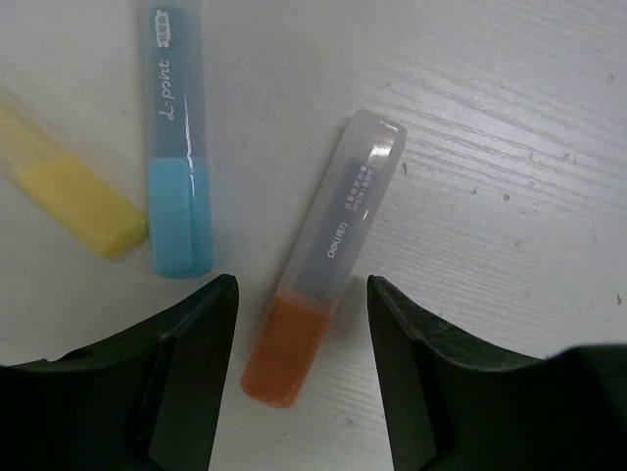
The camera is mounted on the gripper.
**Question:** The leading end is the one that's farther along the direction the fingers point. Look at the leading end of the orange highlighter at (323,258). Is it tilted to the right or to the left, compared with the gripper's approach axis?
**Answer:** right

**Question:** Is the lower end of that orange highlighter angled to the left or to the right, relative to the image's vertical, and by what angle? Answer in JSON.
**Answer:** {"direction": "left", "degrees": 21}

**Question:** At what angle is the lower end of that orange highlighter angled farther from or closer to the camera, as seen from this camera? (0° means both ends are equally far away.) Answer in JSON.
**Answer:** {"direction": "none", "degrees": 0}

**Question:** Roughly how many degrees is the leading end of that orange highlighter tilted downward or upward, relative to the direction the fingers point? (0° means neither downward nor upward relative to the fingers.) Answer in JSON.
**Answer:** {"direction": "up", "degrees": 36}

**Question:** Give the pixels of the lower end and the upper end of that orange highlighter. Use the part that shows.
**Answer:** (267,404) and (378,115)

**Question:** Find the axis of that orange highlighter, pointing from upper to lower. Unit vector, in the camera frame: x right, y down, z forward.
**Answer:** (-0.36, 0.93, -0.05)

